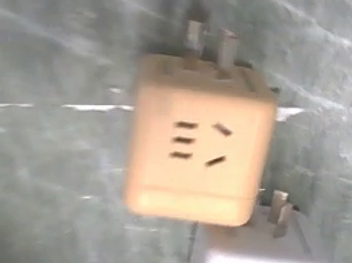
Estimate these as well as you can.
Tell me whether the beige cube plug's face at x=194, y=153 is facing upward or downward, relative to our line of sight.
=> Down.
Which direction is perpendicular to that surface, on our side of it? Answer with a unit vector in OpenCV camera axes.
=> x=0.02, y=0.34, z=-0.94
